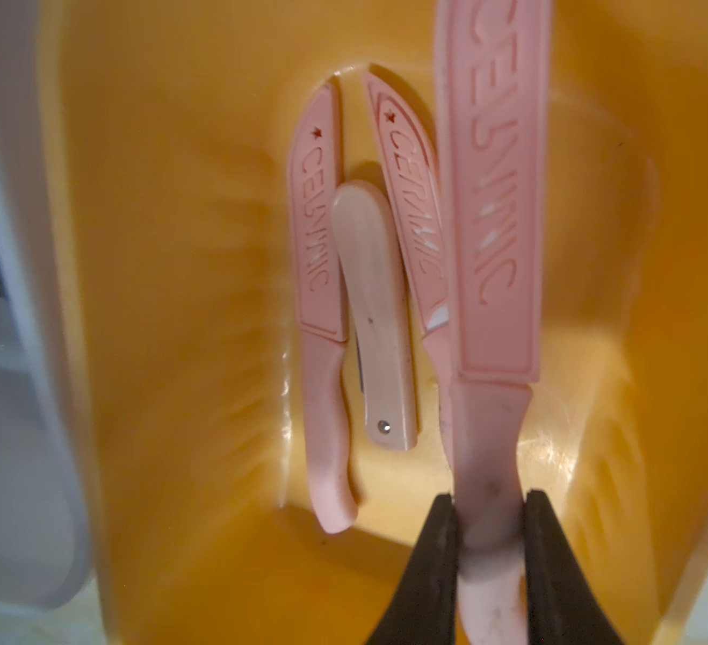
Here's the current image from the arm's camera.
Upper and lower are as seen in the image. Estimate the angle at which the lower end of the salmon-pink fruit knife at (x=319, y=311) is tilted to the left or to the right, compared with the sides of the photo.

3 deg right

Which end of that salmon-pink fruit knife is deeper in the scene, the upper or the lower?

Lower

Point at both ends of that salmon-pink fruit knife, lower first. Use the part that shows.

(x=331, y=533) and (x=306, y=78)

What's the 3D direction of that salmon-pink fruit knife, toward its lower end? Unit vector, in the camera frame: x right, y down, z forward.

[0.03, 0.97, 0.24]

